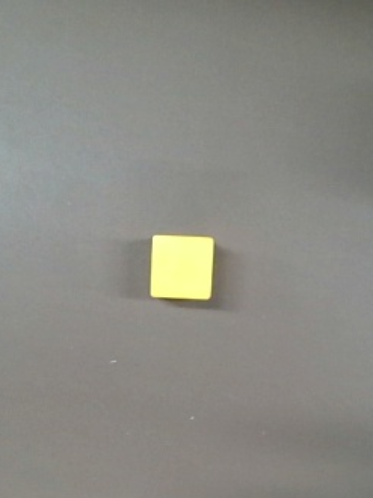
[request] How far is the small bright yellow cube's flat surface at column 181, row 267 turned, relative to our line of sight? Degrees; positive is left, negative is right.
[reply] -3
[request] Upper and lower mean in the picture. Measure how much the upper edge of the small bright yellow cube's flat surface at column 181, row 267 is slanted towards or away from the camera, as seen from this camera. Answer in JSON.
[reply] {"direction": "away", "degrees": 1}
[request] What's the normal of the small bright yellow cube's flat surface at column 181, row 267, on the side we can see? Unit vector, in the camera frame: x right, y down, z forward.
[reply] [0.06, -0.05, -1.00]
